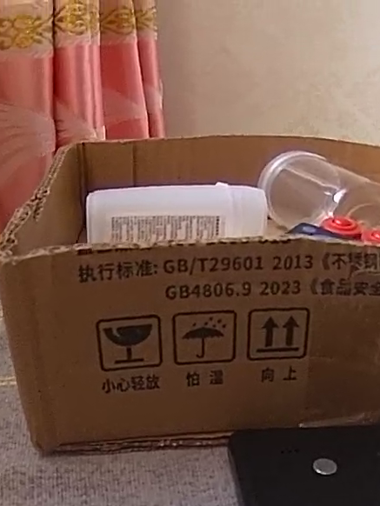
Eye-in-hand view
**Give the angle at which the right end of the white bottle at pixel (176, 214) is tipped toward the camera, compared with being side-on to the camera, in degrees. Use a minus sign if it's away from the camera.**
-5

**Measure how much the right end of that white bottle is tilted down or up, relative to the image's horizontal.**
4 degrees up.

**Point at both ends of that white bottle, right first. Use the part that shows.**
(267, 210) and (86, 222)

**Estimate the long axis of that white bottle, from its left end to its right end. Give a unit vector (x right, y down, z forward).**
(0.99, -0.06, 0.10)

